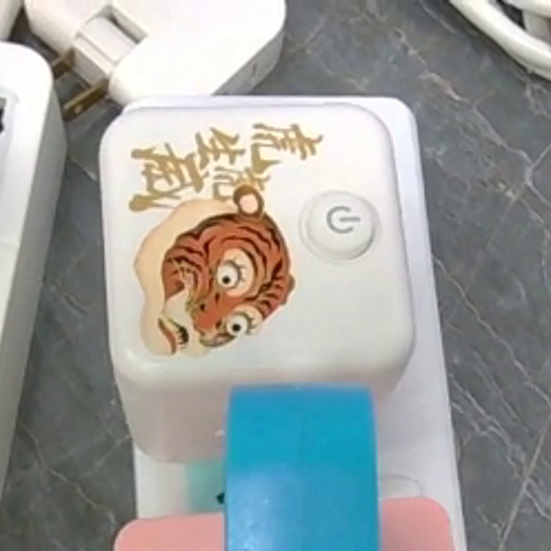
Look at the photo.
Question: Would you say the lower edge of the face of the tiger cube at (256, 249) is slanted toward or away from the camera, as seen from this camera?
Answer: Toward

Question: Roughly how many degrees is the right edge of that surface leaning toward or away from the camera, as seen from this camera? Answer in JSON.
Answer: {"direction": "away", "degrees": 4}

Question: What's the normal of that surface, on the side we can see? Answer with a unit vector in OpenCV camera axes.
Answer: x=0.08, y=-0.44, z=-0.90

